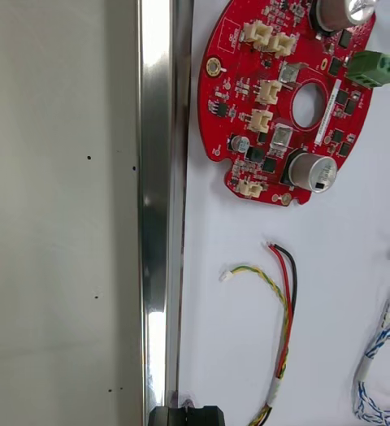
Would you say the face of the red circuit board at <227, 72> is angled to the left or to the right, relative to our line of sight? to the right
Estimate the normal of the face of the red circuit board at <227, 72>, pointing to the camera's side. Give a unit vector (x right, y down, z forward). [0.35, 0.31, -0.88]
